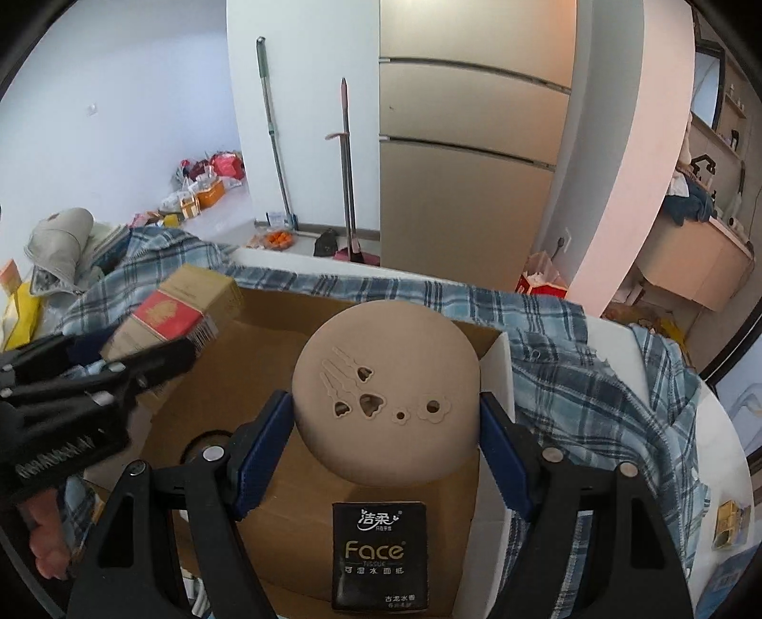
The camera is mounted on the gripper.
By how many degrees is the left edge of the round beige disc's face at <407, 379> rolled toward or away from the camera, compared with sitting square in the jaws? 6 degrees away.
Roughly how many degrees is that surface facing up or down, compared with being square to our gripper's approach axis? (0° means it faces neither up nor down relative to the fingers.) 45 degrees up.
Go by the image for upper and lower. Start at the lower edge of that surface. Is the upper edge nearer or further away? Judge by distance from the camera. Further away.
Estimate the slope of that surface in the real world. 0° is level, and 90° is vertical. 13 degrees.
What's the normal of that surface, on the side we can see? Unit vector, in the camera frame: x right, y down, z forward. [-0.10, -0.53, -0.84]
